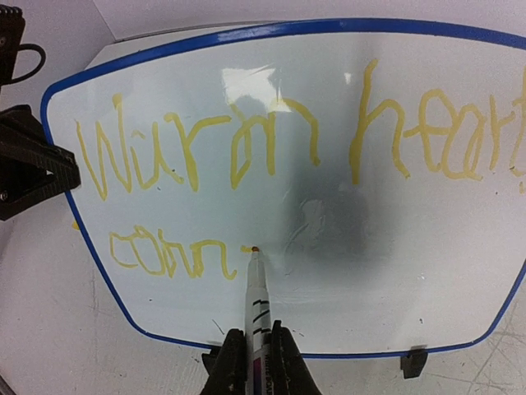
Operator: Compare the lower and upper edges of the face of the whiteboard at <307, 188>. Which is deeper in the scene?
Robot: The lower edge
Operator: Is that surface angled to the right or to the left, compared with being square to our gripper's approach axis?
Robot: Left
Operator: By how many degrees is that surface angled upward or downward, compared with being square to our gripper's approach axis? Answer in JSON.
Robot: {"direction": "down", "degrees": 1}
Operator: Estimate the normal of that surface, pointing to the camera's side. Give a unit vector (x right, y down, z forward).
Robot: [-0.17, 0.46, -0.87]
